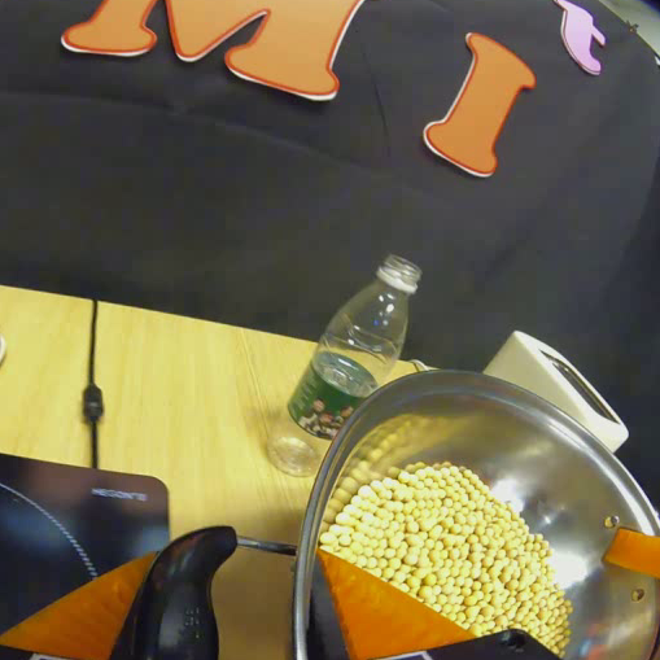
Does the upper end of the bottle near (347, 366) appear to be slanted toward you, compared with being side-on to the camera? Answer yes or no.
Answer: yes
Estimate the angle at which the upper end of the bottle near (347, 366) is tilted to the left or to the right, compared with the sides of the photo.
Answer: right by 31 degrees
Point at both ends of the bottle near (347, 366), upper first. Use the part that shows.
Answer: (406, 260) and (280, 470)
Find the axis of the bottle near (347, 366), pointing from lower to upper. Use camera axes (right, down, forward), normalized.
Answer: [0.43, -0.87, -0.24]
